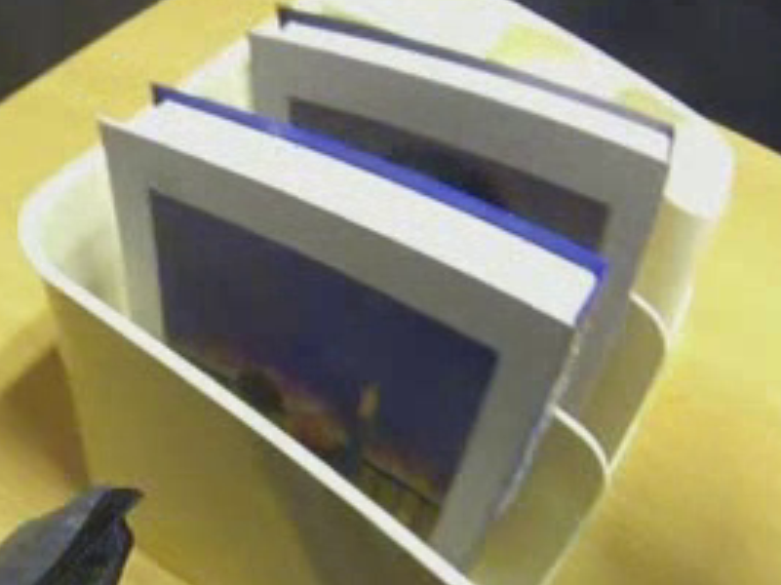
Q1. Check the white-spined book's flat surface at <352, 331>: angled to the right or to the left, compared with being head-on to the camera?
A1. left

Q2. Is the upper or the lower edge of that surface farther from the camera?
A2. lower

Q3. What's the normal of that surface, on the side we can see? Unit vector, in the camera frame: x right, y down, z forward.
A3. x=-0.51, y=0.52, z=-0.68

